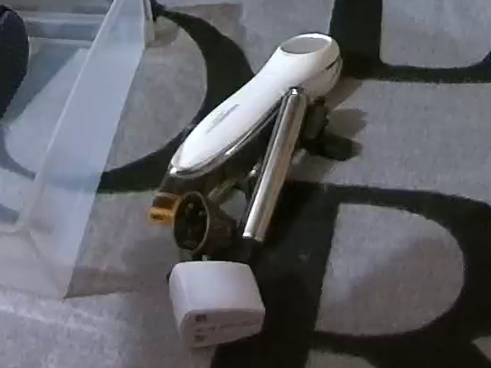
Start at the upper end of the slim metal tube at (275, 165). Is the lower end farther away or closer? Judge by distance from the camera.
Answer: closer
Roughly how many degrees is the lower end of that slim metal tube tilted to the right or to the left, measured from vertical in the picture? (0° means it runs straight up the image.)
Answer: 18 degrees left
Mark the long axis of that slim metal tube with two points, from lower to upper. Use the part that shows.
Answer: (250, 241) and (299, 88)
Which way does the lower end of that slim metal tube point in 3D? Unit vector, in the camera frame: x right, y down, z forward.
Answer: [-0.29, 0.87, -0.39]
